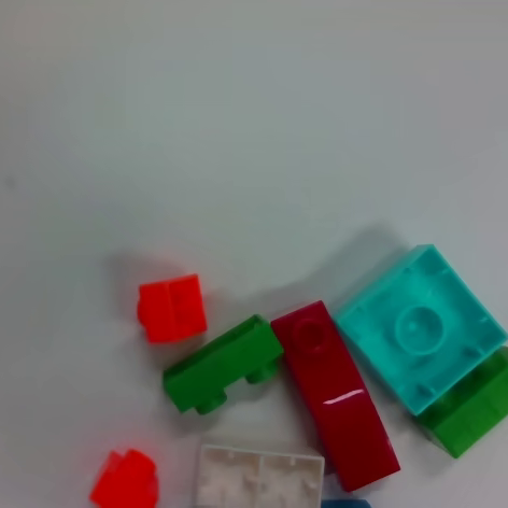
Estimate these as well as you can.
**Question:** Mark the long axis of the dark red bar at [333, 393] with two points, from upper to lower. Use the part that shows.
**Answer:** [295, 311] and [375, 482]

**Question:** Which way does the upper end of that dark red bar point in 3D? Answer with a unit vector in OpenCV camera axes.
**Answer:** x=-0.41, y=-0.91, z=-0.07

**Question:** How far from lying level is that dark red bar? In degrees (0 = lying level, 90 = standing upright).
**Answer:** 0 degrees

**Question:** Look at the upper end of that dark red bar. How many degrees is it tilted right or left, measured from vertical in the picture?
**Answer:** 25 degrees left

